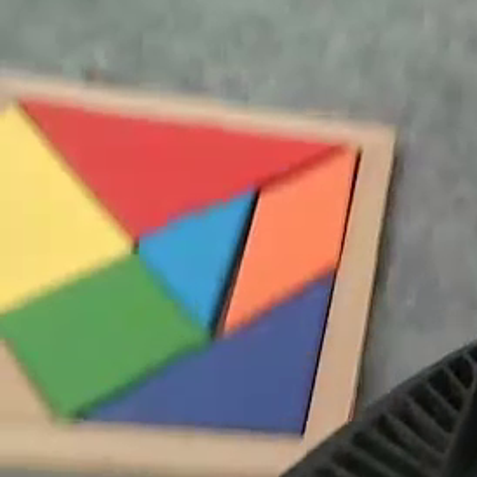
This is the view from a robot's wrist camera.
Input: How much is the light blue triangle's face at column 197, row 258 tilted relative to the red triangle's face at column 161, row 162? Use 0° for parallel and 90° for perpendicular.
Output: 1 deg.
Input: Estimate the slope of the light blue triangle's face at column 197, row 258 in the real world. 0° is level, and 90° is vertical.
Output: 1 deg.
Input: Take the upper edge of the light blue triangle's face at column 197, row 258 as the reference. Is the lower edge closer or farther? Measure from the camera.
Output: Closer.
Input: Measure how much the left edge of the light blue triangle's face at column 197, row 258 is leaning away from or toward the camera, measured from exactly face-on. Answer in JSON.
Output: {"direction": "away", "degrees": 8}
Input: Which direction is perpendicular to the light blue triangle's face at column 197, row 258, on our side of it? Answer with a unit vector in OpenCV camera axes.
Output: x=-0.07, y=-0.60, z=-0.80
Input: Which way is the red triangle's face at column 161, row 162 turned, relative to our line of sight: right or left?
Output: Left.
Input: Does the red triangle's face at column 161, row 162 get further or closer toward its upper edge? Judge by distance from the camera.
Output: Further.
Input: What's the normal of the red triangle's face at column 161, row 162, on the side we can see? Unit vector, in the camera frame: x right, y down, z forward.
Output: x=-0.09, y=-0.60, z=-0.79
